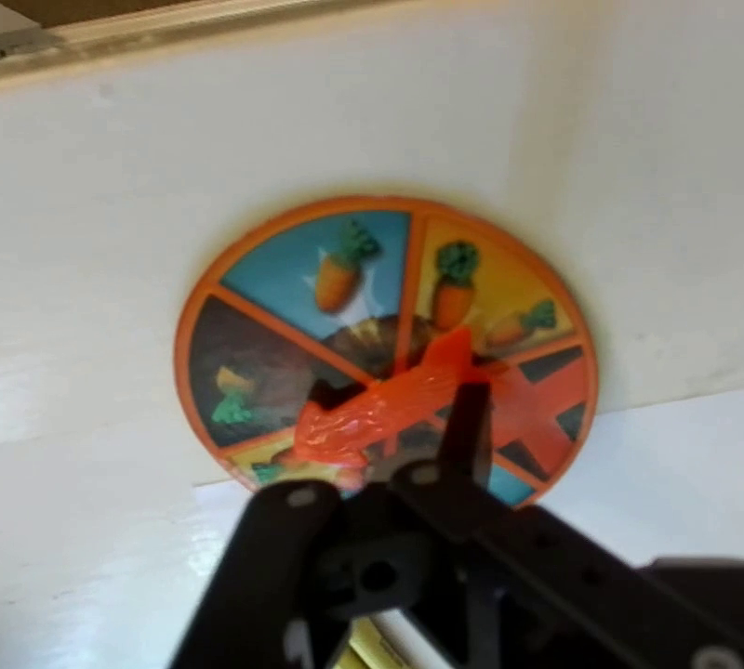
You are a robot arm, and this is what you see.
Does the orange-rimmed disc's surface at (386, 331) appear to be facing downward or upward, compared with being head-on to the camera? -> down
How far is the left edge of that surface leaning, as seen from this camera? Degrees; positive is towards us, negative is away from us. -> -8
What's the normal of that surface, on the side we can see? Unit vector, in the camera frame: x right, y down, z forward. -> (-0.13, 0.49, -0.86)
